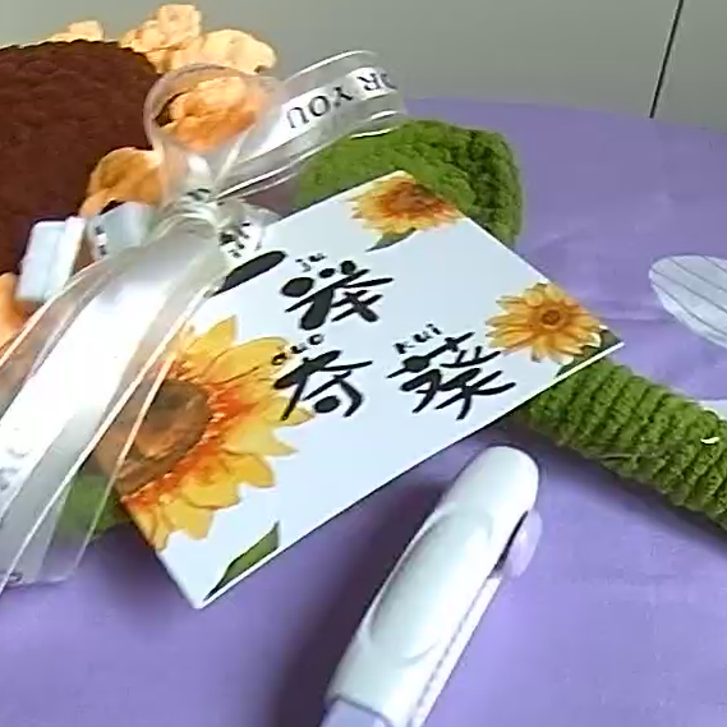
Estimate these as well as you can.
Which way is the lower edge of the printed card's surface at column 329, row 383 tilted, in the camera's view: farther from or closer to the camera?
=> Closer.
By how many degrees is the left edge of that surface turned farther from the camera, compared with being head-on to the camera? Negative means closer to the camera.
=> 7
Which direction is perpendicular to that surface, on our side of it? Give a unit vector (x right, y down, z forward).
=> (-0.05, -0.67, -0.74)
